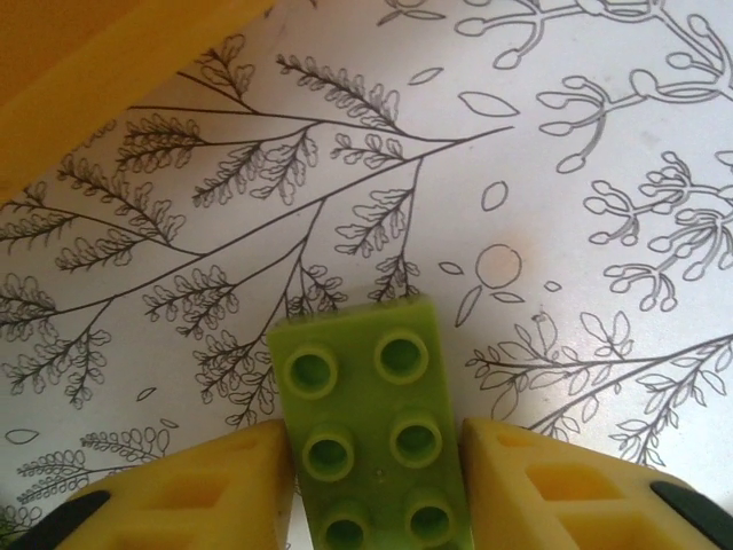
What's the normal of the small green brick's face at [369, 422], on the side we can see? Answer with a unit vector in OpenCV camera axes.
x=-0.03, y=0.15, z=-0.99
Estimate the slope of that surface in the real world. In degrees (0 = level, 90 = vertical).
1°
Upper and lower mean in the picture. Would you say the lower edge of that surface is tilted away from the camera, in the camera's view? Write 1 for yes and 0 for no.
1
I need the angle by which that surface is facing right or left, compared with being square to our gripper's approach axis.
0°
